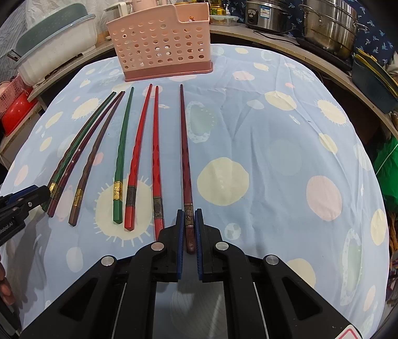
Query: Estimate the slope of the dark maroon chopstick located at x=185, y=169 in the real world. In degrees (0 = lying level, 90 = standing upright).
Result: 1°
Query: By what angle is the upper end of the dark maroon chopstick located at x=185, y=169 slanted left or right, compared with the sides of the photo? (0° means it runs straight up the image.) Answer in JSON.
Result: {"direction": "left", "degrees": 4}
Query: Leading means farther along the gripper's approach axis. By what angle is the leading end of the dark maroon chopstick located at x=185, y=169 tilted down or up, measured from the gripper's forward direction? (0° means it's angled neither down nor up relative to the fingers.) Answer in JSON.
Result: {"direction": "up", "degrees": 43}
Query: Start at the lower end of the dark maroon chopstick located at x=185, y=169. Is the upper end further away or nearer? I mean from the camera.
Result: Further away
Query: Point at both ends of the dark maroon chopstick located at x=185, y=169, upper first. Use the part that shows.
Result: x=181, y=84 and x=191, y=254
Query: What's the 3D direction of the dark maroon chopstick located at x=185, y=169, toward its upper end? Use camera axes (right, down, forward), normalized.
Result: x=-0.09, y=-0.82, z=0.56
